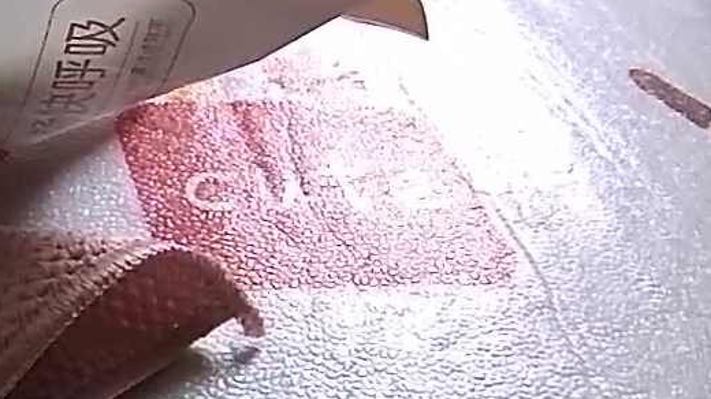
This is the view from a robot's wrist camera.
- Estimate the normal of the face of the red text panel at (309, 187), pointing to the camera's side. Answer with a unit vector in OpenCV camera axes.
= (0.23, -0.80, -0.55)
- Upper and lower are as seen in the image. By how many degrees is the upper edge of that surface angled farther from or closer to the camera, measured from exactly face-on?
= 56° farther.
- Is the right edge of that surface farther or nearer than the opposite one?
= Farther.
